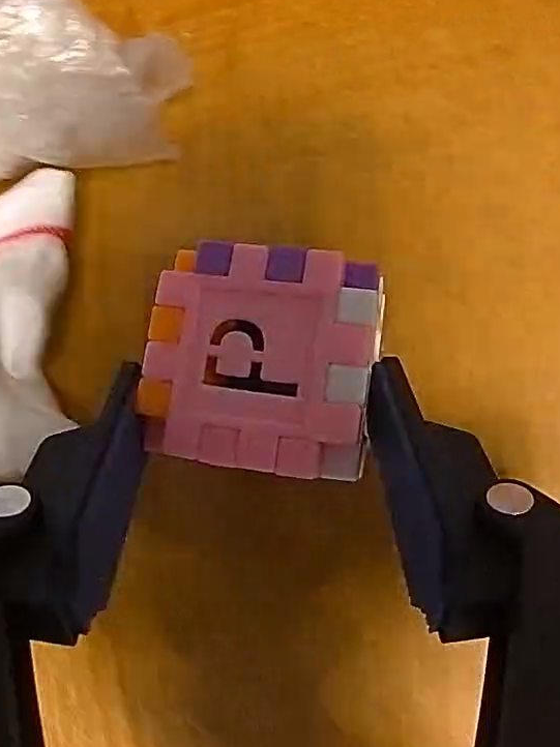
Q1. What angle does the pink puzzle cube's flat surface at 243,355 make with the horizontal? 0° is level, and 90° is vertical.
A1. 10°

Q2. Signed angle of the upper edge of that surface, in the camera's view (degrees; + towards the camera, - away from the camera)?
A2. -10

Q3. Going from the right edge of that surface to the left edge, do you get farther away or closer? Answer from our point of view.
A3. Farther away

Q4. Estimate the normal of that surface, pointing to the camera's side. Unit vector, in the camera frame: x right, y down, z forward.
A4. x=-0.08, y=-0.15, z=-0.99

